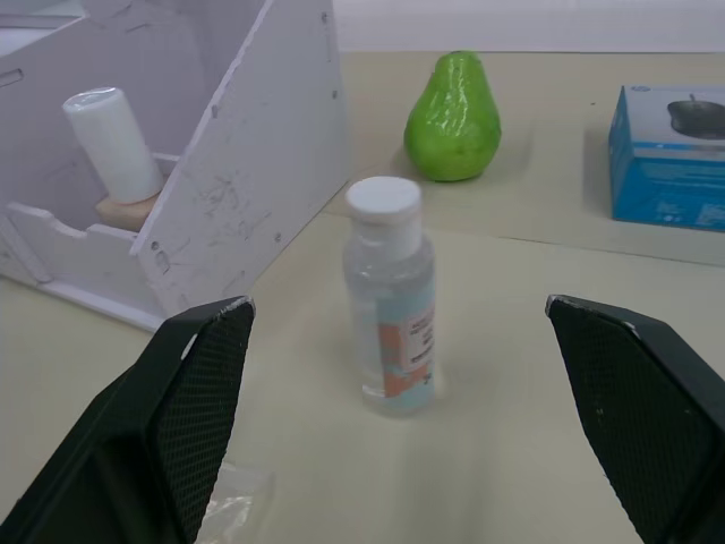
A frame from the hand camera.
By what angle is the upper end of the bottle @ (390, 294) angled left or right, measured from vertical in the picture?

4 degrees left.

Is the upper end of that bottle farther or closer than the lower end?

Closer.

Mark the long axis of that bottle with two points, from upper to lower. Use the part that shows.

(382, 176) and (399, 414)

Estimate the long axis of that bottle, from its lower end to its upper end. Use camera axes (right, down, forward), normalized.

(-0.09, -0.83, -0.55)

